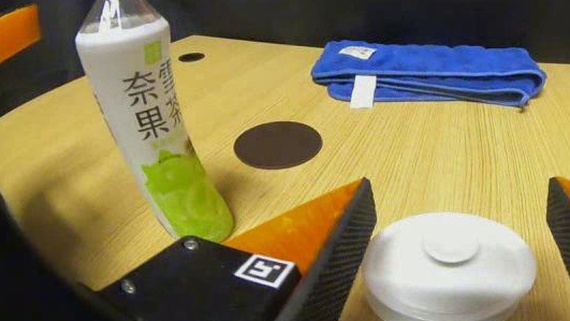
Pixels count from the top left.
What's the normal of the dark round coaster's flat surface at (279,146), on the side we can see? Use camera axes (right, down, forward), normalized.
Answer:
[-0.15, -0.80, -0.58]
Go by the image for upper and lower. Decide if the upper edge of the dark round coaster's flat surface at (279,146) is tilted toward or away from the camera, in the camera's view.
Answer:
Away from the camera
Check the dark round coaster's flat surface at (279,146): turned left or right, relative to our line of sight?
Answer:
Left
